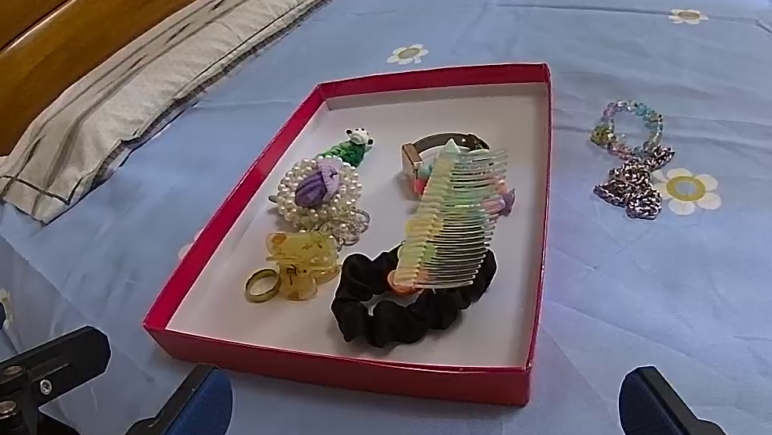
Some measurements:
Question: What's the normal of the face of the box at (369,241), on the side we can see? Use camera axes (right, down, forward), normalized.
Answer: x=-0.25, y=-0.75, z=-0.62

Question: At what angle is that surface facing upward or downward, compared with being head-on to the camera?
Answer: 48 degrees up.

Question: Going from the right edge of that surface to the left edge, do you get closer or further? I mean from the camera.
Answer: Further.

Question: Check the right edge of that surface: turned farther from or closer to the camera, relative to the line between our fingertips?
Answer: Closer.

